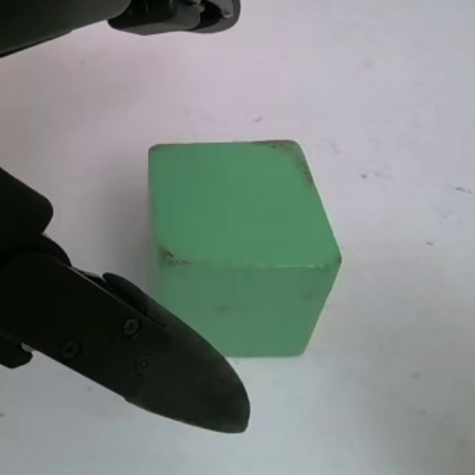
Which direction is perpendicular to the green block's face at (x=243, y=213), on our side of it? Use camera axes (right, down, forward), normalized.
[0.10, -0.61, -0.79]

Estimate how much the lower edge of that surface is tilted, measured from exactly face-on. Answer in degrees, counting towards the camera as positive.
40

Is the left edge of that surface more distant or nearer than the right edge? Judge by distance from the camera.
nearer

